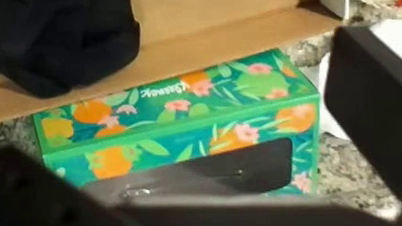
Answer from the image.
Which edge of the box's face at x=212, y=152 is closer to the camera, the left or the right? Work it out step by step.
Normal (right, down, forward): x=0.36, y=0.56, z=-0.75
Result: Left.
